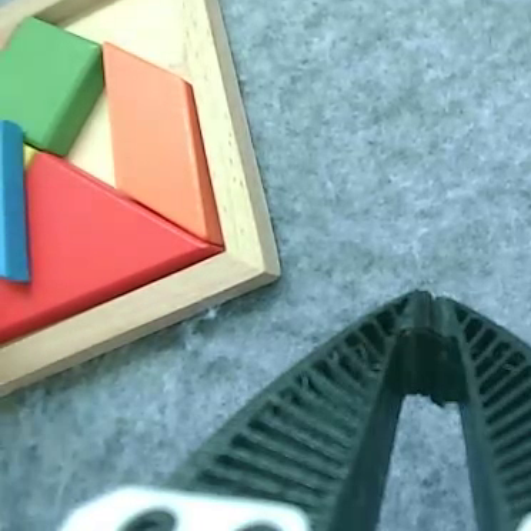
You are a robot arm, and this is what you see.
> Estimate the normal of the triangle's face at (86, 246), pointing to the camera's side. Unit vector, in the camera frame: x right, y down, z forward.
[-0.54, -0.16, -0.83]
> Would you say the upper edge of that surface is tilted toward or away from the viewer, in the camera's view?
Away from the viewer
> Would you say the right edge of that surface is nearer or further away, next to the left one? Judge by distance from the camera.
Nearer
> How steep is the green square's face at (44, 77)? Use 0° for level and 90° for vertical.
1°
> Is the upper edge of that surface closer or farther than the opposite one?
Farther
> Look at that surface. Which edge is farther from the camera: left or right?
The left edge
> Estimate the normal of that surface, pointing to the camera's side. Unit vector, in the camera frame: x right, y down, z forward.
[-0.51, -0.16, -0.84]
